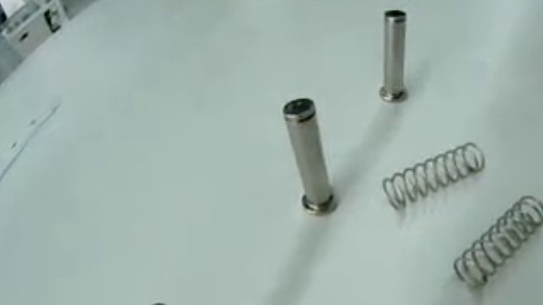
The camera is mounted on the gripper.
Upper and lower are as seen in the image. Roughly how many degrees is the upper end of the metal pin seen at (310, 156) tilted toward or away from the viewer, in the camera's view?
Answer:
toward by 46 degrees
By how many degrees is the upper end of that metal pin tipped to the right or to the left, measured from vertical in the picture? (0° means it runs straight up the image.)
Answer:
left by 13 degrees
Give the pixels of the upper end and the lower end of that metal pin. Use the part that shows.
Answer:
(297, 99) and (323, 214)
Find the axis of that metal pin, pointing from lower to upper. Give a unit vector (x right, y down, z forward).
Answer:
[-0.25, -0.70, -0.67]
